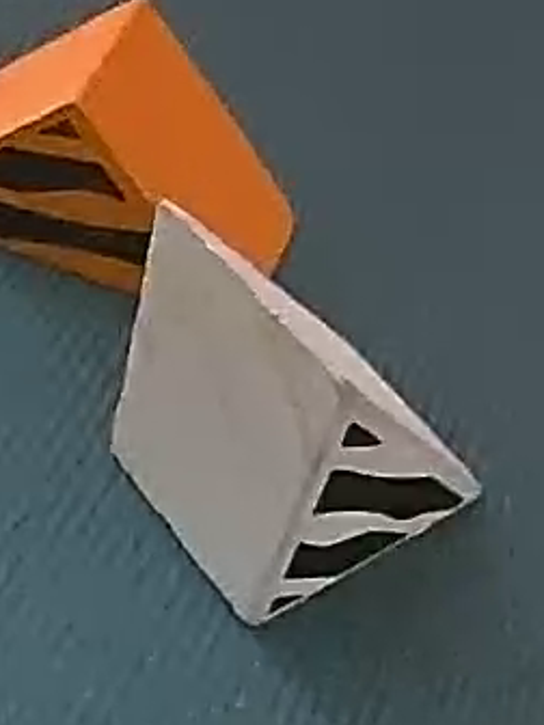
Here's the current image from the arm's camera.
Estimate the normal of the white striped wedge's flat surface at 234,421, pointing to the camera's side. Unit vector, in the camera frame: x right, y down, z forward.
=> (-0.72, 0.31, -0.62)
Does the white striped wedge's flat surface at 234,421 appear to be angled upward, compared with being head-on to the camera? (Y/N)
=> N
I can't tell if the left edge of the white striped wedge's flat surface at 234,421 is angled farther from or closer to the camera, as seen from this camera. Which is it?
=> Farther from the camera
